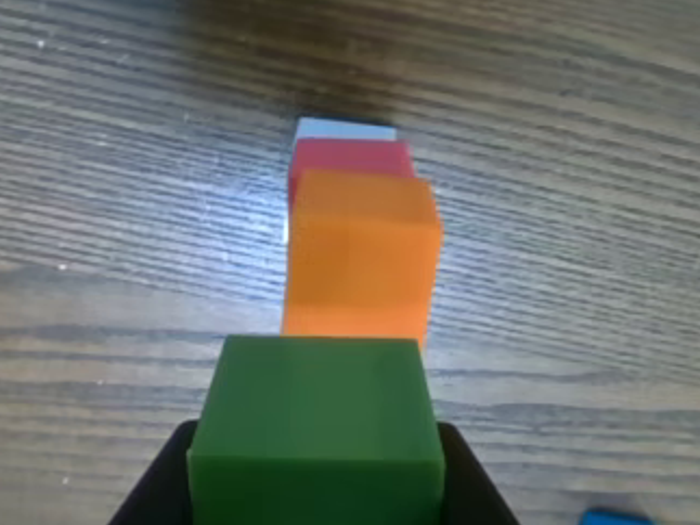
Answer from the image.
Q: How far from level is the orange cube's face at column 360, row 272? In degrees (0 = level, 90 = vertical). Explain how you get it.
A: Normal (right, down, forward): [0.01, 0.37, -0.93]
Up: [0.00, 0.42, -0.91]
Result: 3°
